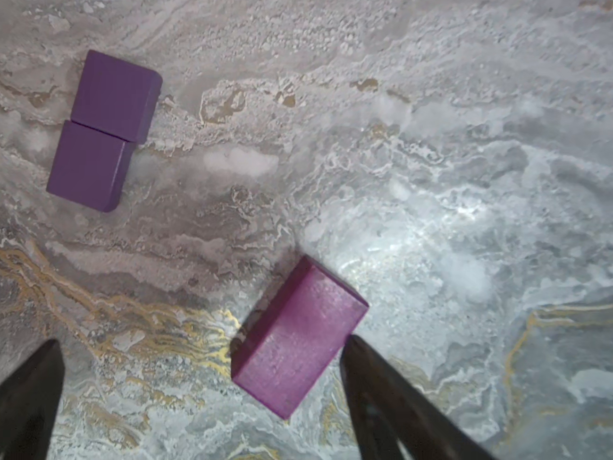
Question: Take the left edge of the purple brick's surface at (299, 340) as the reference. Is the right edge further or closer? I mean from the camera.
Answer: further

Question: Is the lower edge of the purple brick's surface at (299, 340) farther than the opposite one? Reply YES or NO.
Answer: YES

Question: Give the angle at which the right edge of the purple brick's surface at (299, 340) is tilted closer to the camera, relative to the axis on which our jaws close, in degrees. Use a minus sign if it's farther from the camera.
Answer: 4

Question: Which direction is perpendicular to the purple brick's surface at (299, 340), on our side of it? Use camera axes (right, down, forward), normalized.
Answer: [0.24, 0.24, -0.94]

